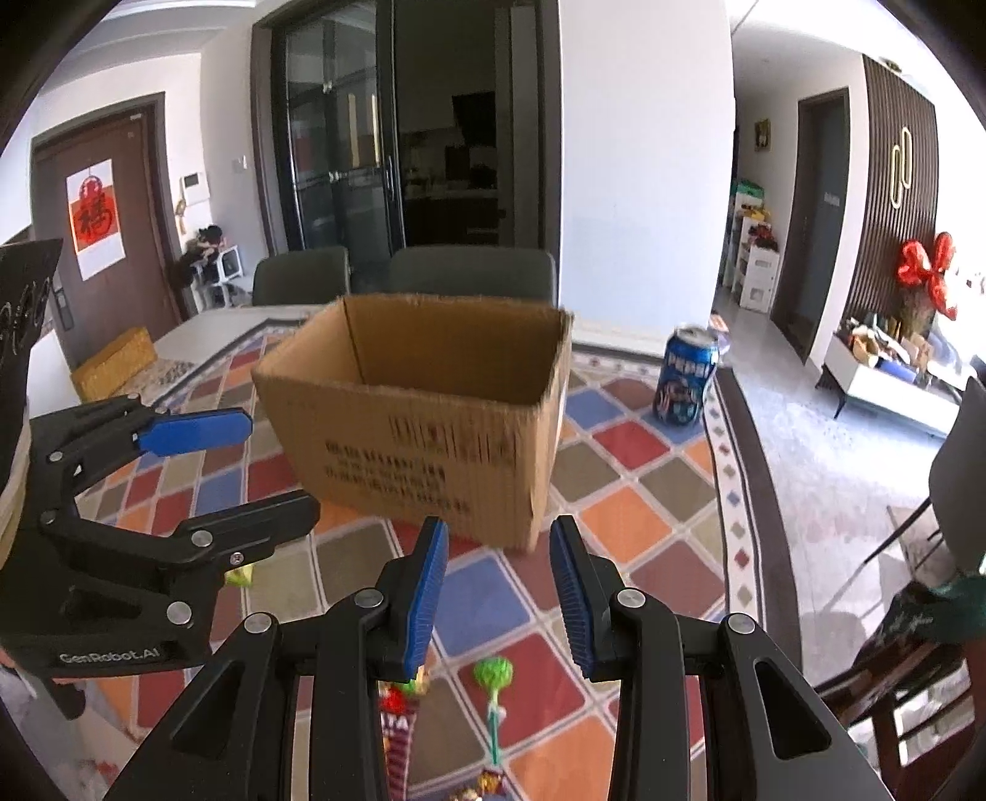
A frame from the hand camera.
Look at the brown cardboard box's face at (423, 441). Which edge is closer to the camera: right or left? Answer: right
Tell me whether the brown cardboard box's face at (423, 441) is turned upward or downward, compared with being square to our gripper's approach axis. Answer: down
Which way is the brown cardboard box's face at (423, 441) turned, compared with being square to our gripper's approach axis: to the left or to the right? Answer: left
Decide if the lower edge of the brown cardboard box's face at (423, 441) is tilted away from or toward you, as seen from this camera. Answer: away
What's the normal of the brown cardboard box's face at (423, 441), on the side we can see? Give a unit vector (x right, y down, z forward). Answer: [-0.29, 0.59, -0.75]
